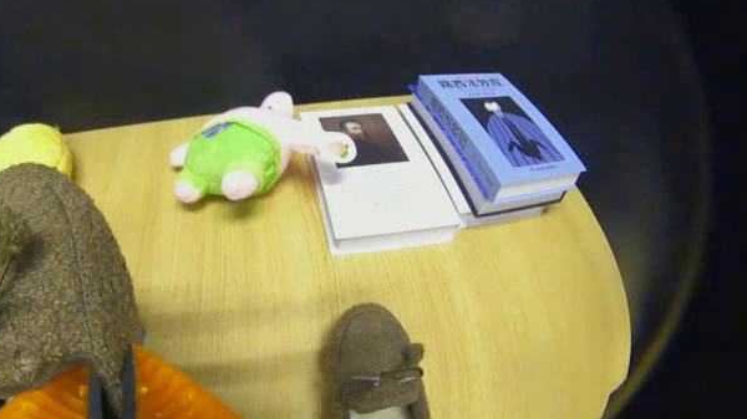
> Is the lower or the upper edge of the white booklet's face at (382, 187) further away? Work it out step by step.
Normal (right, down, forward): (0.15, -0.65, -0.74)
Result: The upper edge
